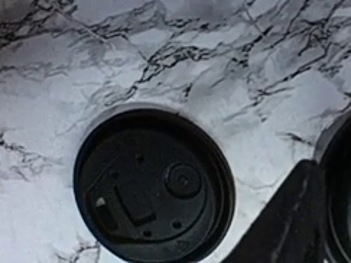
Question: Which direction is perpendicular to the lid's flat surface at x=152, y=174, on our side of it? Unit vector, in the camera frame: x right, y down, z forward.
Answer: [-0.14, 0.08, -0.99]

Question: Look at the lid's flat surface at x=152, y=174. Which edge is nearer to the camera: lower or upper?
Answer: Upper

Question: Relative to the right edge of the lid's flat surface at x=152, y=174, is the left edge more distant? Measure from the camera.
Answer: Yes

